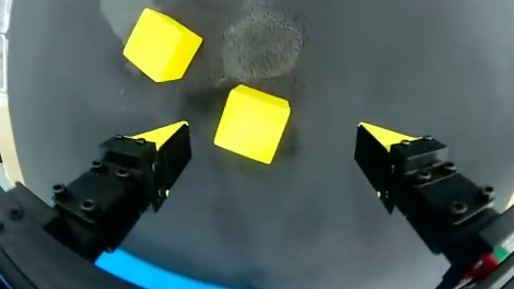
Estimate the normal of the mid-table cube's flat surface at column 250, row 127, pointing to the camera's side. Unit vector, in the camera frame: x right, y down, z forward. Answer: (-0.09, 0.32, -0.94)
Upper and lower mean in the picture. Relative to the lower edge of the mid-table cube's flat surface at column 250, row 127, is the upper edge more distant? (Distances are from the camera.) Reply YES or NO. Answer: NO
